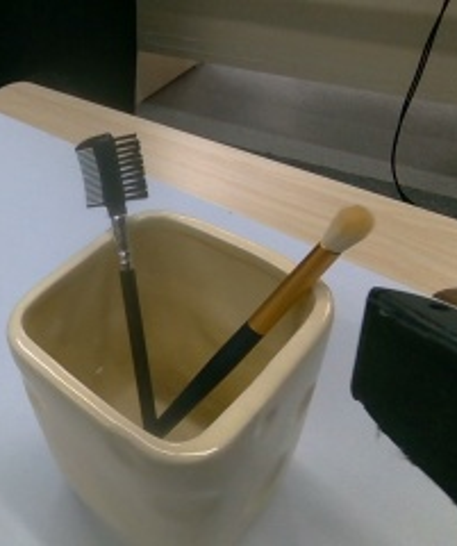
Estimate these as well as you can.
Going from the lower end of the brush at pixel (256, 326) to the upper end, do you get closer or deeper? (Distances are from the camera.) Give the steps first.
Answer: Ends: upper (365, 208); lower (156, 433)
Axis, lower to upper (right, down, forward): (0.58, -0.73, -0.36)
Result: closer
